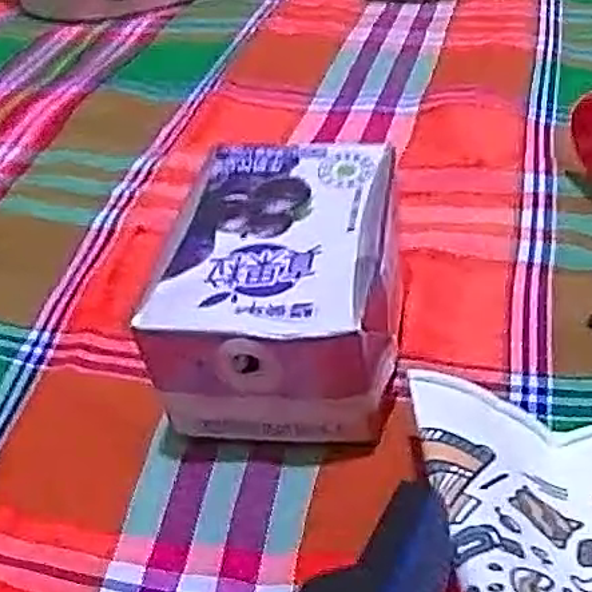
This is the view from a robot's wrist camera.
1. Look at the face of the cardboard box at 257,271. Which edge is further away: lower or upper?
upper
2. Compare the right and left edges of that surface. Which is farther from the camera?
left
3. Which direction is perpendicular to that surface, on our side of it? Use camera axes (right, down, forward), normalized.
x=-0.10, y=-0.74, z=-0.66
